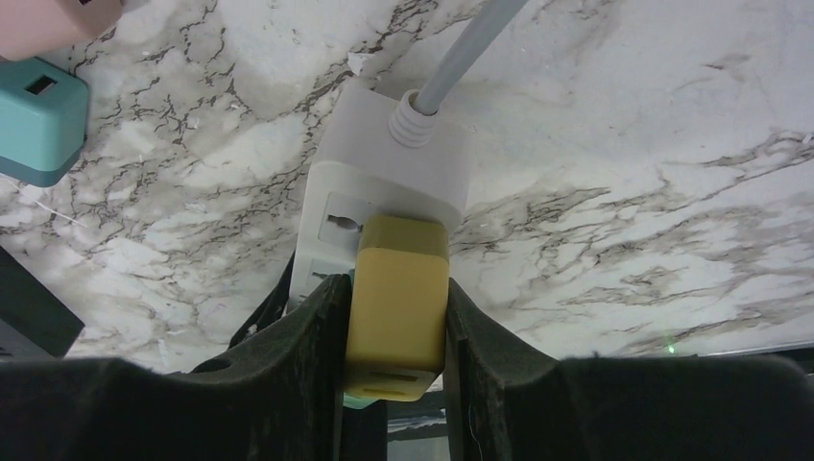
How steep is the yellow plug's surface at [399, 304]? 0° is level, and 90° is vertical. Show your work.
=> Normal (right, down, forward): x=0.14, y=-0.40, z=-0.90
Up: x=-0.04, y=0.74, z=-0.67
Result: 72°
